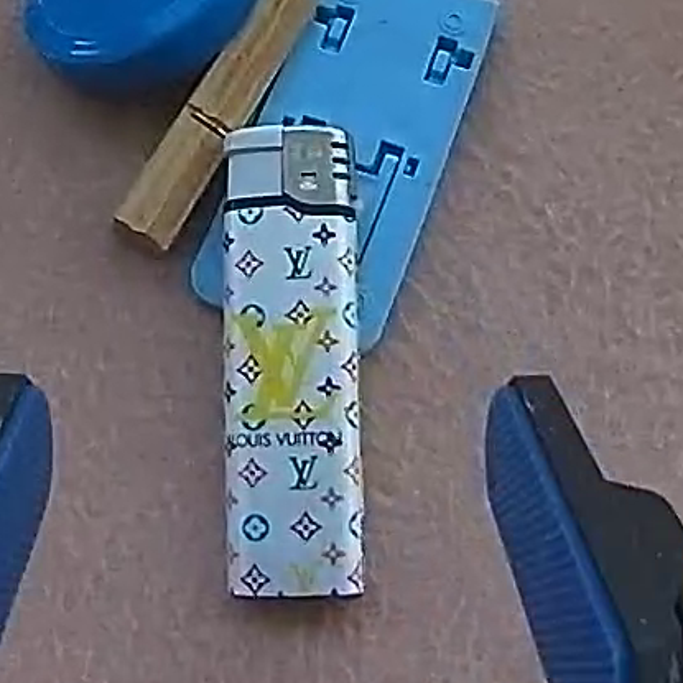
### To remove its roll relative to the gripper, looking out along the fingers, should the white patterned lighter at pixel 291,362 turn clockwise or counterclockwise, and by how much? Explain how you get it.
Ends: upper 283,125; lower 297,598
Axis, lower to upper (right, down, forward): x=-0.04, y=-0.99, z=0.15
Fingers: x=-0.07, y=-0.44, z=0.89
Result: turn it 2 deg CW

